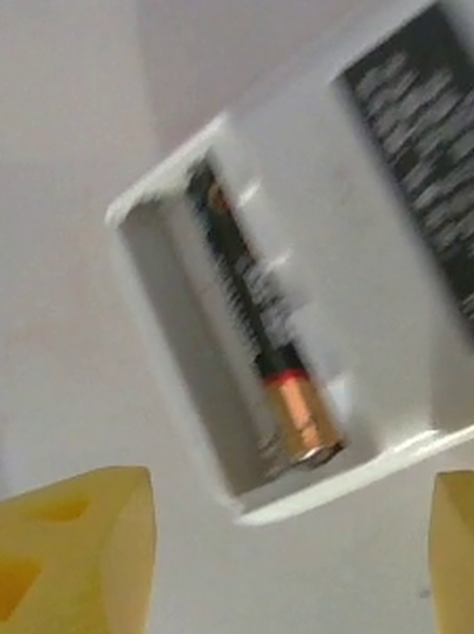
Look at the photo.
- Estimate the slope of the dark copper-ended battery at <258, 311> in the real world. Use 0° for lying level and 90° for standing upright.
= 1°
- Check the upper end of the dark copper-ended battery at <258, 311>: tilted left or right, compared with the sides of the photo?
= Left
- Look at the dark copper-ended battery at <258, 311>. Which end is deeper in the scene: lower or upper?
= Upper
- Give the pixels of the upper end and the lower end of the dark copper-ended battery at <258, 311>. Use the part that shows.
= <196, 164> and <322, 463>
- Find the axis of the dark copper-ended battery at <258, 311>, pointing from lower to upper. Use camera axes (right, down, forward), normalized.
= x=-0.38, y=-0.91, z=0.16
